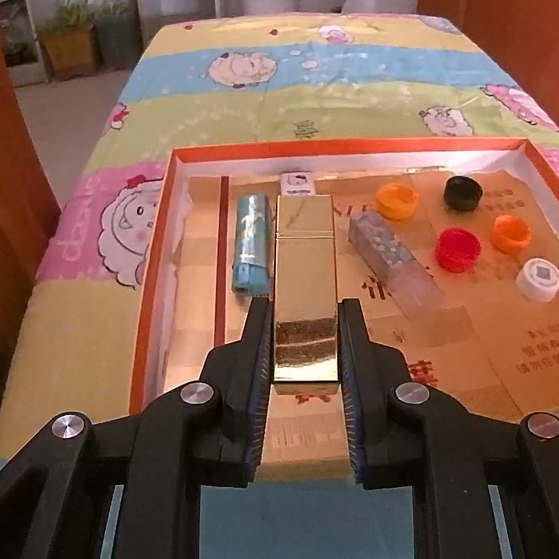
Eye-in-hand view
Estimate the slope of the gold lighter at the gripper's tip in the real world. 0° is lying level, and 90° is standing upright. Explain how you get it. Ends: upper (301, 195); lower (308, 392)
Axis, lower to upper (right, down, forward): x=0.00, y=-0.88, z=0.47
Up: x=-0.04, y=-0.60, z=-0.80
Result: 9°
